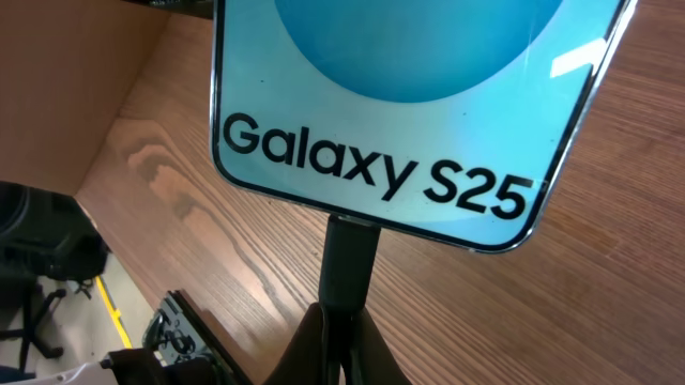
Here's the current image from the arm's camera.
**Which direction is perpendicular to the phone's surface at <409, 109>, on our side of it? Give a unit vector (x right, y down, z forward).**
x=-0.20, y=0.30, z=-0.93

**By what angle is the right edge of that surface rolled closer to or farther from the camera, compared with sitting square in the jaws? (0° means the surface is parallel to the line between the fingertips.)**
Closer by 12 degrees.

